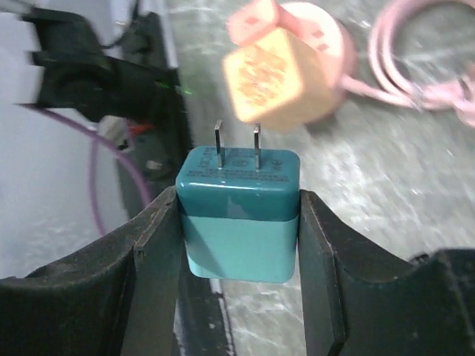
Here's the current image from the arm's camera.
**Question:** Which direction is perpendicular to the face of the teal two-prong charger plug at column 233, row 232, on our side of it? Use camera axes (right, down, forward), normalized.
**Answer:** [-0.16, 0.59, -0.79]

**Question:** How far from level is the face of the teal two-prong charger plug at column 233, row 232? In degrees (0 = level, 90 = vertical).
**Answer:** 45°

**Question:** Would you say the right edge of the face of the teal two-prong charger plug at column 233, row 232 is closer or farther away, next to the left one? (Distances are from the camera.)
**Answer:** Closer

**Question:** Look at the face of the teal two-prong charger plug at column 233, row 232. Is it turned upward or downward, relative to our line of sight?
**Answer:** Down

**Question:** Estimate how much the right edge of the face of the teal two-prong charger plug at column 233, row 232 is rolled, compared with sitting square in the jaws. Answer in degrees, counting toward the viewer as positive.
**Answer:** 6

